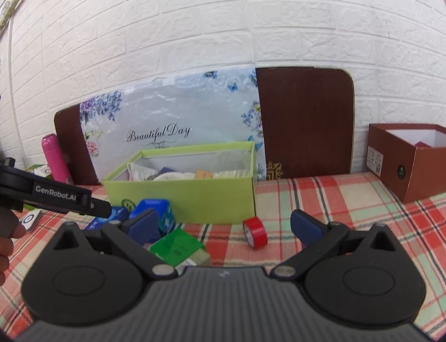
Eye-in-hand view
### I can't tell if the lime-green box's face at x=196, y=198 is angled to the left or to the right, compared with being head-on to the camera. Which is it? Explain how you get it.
Normal (right, down, forward): (-0.15, 0.47, -0.87)
Result: to the left

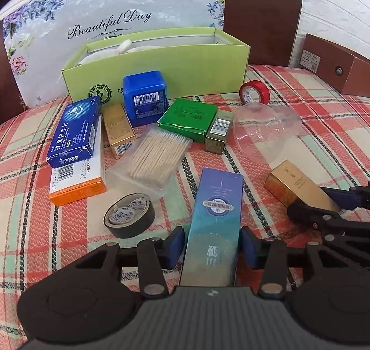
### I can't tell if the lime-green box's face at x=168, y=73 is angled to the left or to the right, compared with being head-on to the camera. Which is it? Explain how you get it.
Normal (right, down, forward): (0.24, 0.78, -0.58)
Result: to the right

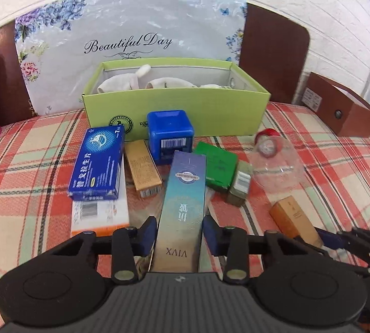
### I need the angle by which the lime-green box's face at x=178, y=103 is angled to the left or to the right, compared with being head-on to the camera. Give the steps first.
Normal (right, down, forward): (0.19, 0.75, -0.63)
Result: to the right by 11°

